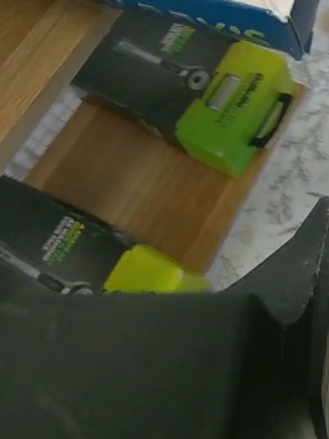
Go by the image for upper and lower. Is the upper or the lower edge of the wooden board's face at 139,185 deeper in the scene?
The upper edge
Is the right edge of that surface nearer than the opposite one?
Yes
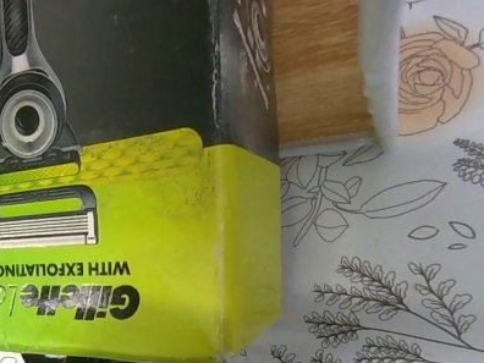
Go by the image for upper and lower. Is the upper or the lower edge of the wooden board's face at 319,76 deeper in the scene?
The upper edge
